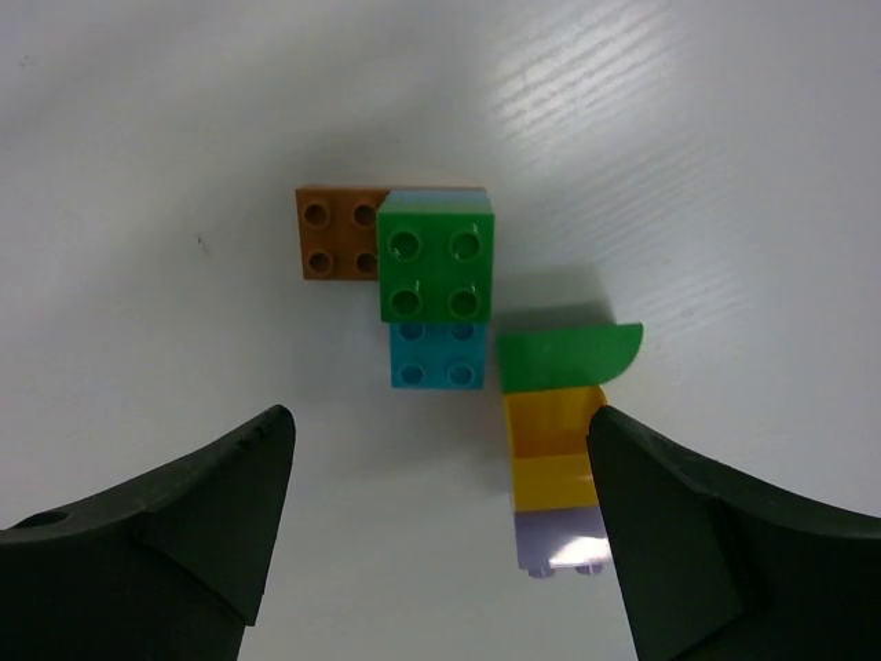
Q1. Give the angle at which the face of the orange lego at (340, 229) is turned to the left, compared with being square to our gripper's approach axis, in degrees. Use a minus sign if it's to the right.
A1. -2

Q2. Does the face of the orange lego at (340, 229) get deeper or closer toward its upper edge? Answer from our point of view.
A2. Closer

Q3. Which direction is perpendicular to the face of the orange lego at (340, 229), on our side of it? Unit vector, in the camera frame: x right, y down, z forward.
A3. [0.03, 0.35, -0.94]

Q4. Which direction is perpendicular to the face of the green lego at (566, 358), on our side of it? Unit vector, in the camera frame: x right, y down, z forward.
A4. [-0.20, 0.02, -0.98]

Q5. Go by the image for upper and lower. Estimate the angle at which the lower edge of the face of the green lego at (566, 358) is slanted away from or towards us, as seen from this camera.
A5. 4 deg away

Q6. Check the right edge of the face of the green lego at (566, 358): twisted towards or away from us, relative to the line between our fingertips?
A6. Towards

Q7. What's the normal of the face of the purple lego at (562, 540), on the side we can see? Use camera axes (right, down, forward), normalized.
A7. [-0.06, 0.38, -0.92]

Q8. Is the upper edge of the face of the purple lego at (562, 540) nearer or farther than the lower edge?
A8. Nearer

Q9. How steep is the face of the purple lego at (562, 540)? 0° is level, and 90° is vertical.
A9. 3 deg

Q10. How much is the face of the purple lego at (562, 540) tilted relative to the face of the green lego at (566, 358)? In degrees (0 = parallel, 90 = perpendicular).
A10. 23 deg

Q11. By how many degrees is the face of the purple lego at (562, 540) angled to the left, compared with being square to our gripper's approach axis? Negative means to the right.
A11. 4

